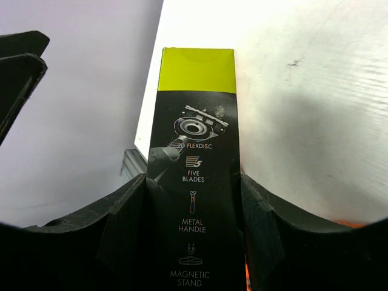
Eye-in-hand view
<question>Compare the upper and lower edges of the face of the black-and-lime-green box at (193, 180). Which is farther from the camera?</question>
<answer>upper</answer>
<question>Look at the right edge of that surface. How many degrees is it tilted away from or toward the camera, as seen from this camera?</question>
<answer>2 degrees toward</answer>
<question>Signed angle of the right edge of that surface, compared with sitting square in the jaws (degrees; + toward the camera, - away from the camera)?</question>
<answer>2</answer>
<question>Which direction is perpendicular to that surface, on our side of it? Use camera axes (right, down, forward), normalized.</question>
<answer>x=-0.03, y=-0.46, z=-0.89</answer>
